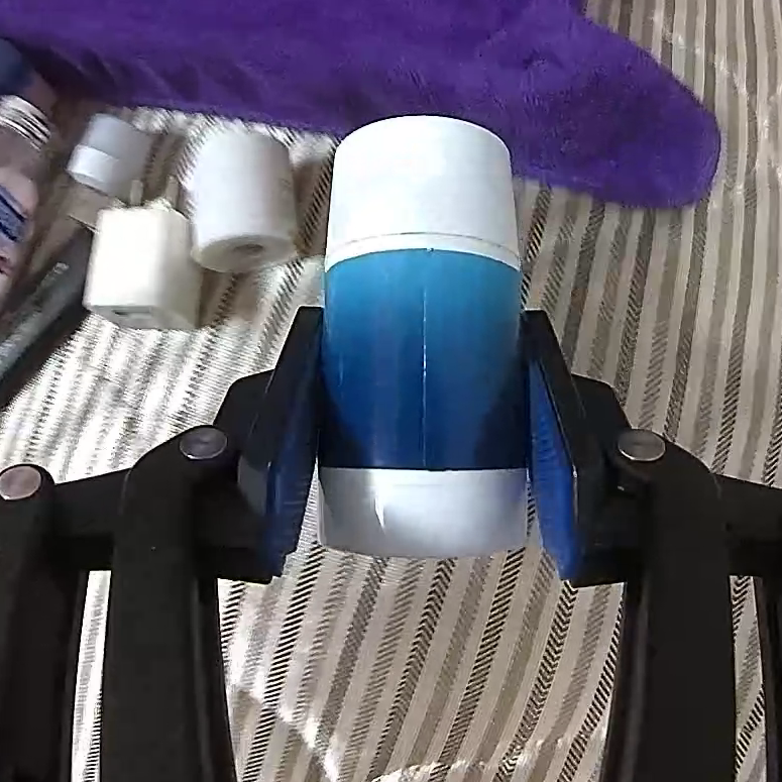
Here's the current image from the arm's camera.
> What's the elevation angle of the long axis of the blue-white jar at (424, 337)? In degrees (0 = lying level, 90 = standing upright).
2°
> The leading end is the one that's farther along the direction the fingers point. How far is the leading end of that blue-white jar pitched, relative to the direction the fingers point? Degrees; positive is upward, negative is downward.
50
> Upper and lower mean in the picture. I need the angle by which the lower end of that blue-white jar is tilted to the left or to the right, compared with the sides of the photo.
2° left
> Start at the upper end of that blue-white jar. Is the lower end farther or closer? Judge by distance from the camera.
closer
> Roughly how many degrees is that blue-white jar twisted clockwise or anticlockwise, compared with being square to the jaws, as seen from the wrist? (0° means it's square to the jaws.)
2° clockwise
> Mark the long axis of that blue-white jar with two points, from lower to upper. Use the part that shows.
(418, 556) and (430, 116)
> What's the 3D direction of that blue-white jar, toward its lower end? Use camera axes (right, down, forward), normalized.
(-0.04, 1.00, -0.07)
